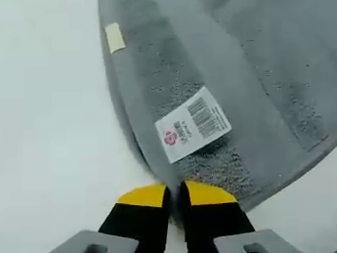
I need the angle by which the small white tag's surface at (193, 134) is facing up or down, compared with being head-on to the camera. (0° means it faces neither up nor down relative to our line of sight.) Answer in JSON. {"direction": "up", "degrees": 13}
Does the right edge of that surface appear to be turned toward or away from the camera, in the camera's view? toward
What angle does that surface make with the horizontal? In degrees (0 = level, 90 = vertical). 18°
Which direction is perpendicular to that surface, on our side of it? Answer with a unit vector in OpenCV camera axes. x=-0.47, y=-0.25, z=-0.85
